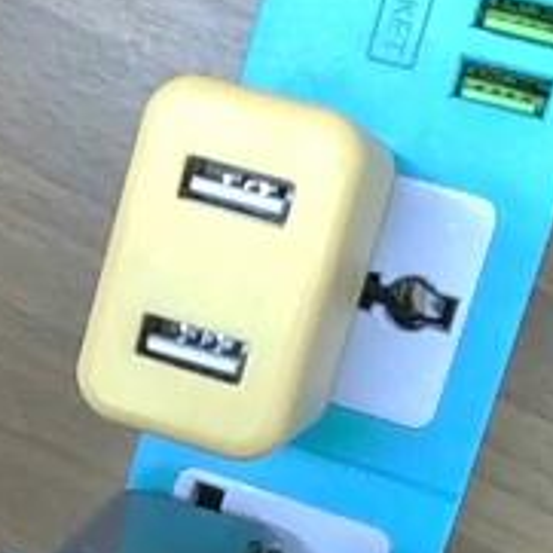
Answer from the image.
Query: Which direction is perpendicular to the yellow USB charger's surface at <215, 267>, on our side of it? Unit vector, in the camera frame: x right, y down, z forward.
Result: (-0.17, 0.01, -0.99)
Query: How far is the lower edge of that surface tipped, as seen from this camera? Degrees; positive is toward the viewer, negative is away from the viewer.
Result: 0
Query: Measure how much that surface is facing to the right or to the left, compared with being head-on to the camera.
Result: 12° left
